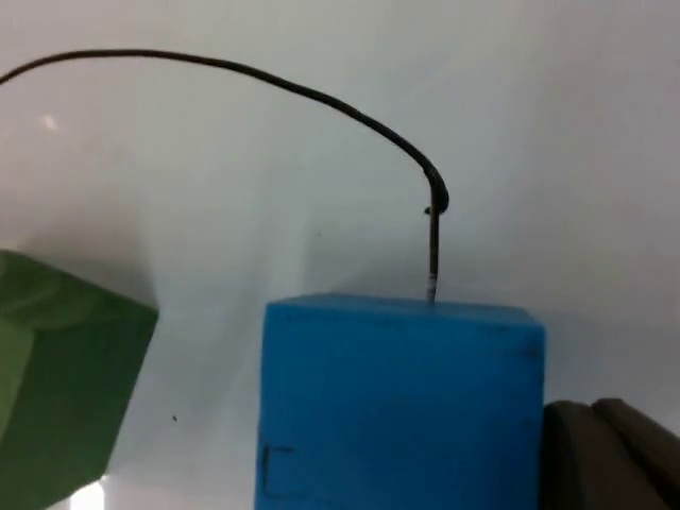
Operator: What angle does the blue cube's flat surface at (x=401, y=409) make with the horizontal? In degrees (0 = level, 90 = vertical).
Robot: 1°
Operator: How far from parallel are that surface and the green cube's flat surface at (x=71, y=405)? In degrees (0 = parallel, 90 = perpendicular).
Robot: 89°
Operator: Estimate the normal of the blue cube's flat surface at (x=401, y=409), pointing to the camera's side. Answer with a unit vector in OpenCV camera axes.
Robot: [-0.18, -0.05, -0.98]
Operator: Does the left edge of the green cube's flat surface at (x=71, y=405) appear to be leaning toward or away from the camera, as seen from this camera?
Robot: toward the camera
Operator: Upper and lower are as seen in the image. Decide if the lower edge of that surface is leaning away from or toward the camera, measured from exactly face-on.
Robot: away from the camera
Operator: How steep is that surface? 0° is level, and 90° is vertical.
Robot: 88°
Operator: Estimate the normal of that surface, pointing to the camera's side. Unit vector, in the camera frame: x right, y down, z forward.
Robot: [0.93, 0.29, -0.21]
